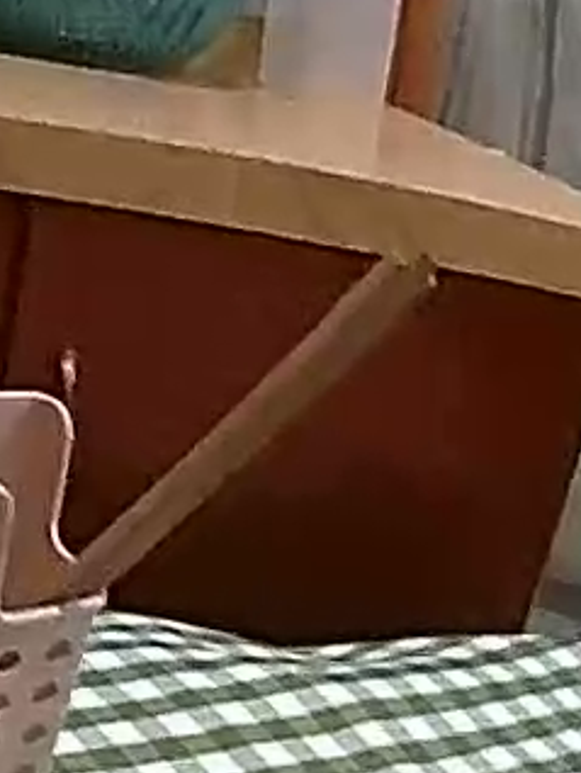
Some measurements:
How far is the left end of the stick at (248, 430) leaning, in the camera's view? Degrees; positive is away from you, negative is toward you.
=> 18
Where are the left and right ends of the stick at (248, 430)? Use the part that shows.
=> (64, 595) and (424, 259)
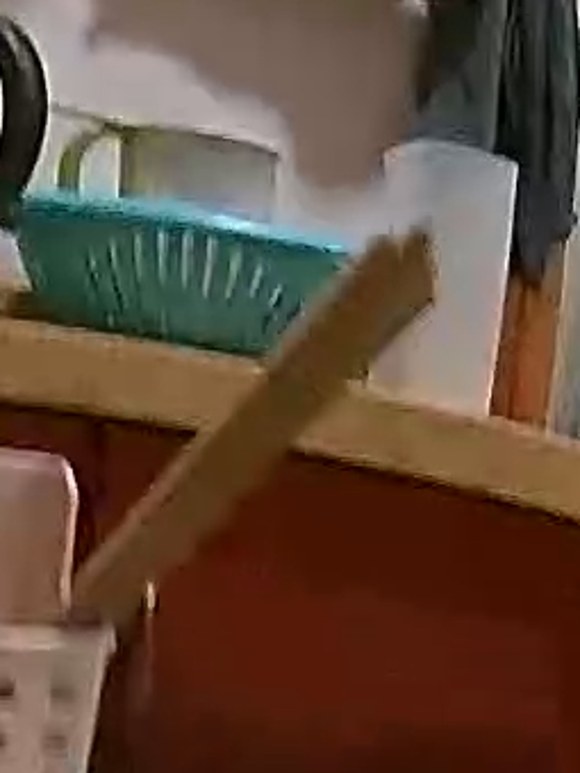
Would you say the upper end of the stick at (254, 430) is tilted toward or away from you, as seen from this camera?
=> toward
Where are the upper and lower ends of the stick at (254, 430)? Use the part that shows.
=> (430, 236) and (74, 626)
